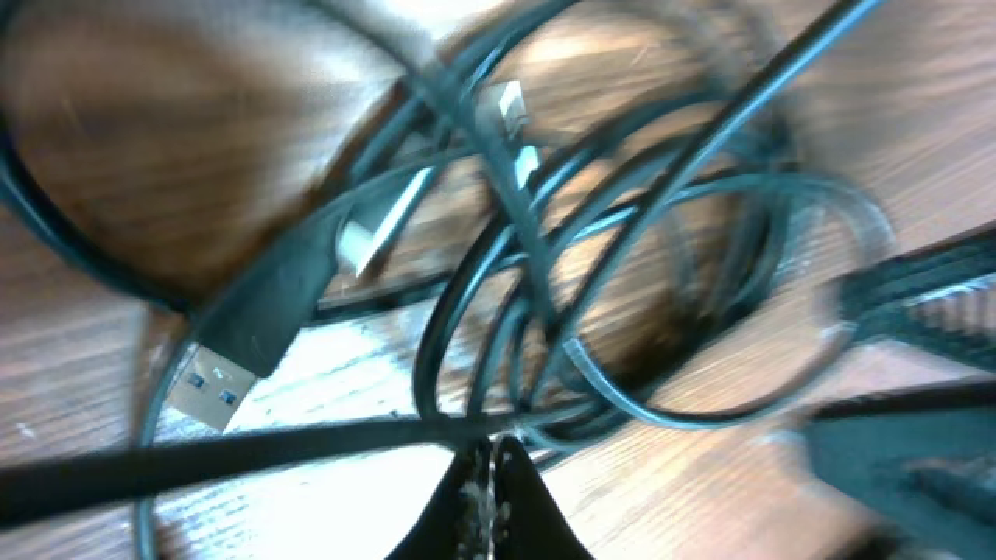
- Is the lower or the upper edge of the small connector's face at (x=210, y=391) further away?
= Lower.
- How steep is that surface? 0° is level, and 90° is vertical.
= 1 deg.
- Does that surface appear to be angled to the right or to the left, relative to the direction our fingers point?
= Right.
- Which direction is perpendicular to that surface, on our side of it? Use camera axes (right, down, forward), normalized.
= x=0.45, y=0.39, z=-0.81
